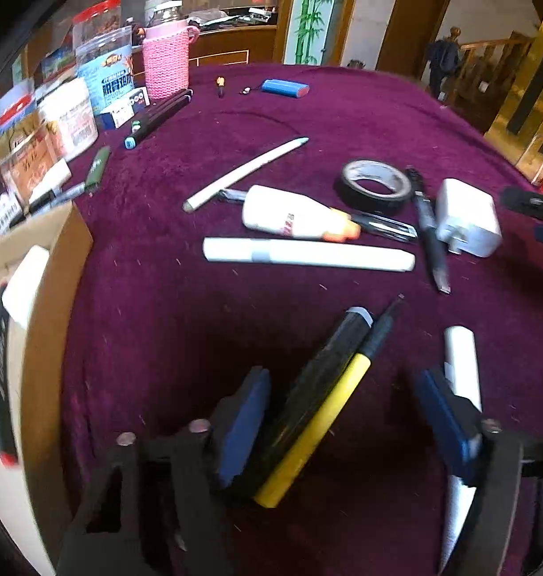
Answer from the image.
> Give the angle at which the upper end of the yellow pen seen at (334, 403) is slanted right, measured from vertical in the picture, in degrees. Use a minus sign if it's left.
34
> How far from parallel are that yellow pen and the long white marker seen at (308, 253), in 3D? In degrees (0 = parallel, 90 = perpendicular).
54°
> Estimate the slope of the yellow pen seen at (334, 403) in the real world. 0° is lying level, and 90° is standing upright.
3°
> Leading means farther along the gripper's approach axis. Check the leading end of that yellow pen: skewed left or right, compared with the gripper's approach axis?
right
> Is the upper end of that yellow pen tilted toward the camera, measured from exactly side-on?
no
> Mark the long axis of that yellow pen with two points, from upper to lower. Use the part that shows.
(402, 294) and (261, 505)
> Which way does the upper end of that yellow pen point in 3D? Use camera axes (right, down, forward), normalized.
[0.65, -0.62, 0.44]
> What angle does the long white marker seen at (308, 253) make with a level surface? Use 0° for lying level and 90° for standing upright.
0°
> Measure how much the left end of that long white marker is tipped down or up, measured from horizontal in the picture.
up by 4°
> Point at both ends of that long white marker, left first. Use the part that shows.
(202, 249) and (414, 262)
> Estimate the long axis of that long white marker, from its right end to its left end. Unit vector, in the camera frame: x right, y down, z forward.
[-1.00, -0.05, 0.07]
